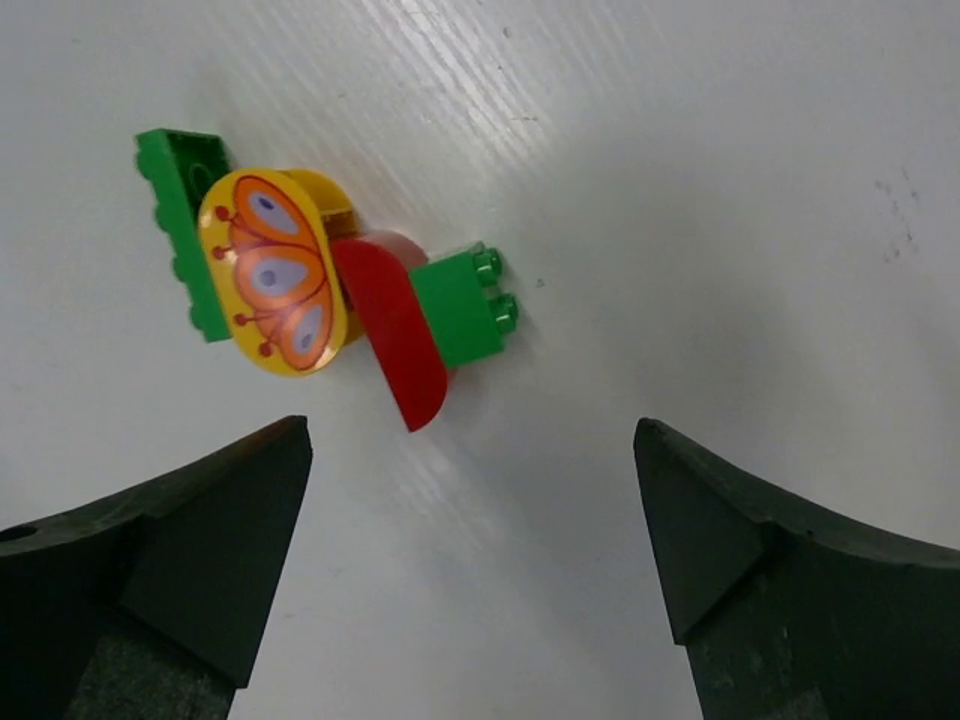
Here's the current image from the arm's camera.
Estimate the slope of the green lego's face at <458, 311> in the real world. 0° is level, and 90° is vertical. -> 1°
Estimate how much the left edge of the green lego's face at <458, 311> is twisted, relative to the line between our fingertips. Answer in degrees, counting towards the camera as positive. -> -4
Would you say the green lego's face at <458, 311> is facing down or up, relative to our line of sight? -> Down
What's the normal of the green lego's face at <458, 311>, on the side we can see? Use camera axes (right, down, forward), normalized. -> [-0.10, 0.30, -0.95]
